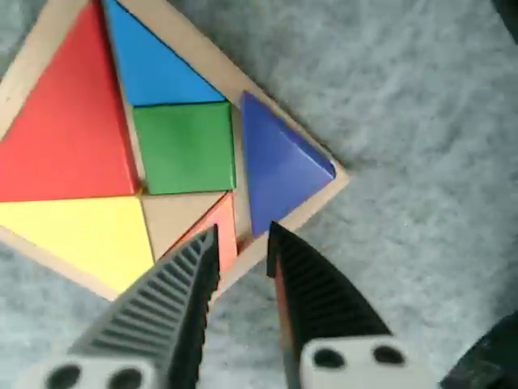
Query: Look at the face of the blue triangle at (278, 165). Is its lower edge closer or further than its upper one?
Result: further
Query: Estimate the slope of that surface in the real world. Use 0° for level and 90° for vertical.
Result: 3 deg
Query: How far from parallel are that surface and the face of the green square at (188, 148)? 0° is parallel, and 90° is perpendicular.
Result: 3 deg
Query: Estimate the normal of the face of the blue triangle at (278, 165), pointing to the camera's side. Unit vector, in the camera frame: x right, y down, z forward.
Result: [-0.02, 0.52, -0.85]
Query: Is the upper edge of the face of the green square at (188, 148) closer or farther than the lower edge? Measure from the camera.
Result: closer
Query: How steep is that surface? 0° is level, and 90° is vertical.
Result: 1 deg
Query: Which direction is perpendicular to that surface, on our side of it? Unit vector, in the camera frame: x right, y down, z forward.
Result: [0.02, 0.50, -0.87]
